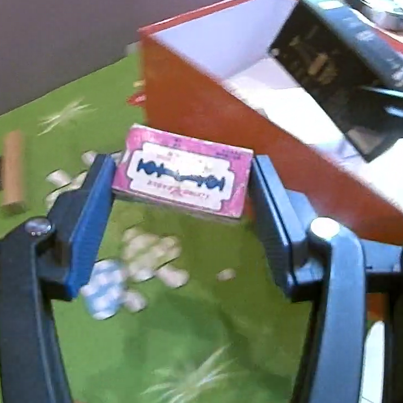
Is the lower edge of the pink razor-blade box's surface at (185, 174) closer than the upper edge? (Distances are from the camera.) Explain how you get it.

Normal (right, down, forward): (0.13, -0.12, -0.98)
Result: Yes.

